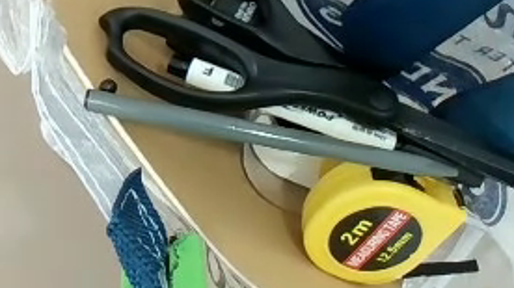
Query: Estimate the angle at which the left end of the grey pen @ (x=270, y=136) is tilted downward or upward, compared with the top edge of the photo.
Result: 11° upward.
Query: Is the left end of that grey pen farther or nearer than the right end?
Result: Nearer.
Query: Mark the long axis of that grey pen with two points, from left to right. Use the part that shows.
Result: (x=84, y=99) and (x=457, y=172)
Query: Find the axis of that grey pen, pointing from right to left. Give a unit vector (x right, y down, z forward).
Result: (-0.96, -0.19, -0.21)
